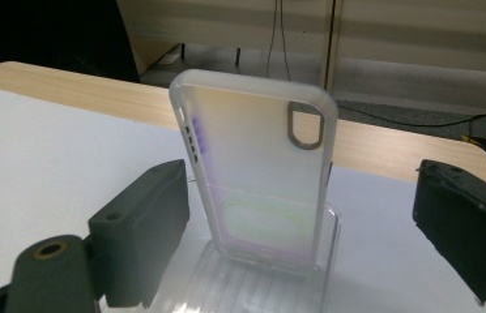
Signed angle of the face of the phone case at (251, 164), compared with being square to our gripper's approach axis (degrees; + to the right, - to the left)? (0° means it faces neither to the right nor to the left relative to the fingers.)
-14

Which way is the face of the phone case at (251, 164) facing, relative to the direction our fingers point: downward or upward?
Downward.

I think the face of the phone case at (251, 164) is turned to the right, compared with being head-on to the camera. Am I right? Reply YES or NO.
NO

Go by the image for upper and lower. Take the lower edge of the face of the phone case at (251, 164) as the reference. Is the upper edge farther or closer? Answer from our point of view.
Closer.

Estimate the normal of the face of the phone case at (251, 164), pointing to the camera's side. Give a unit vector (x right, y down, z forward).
x=-0.29, y=0.69, z=-0.66

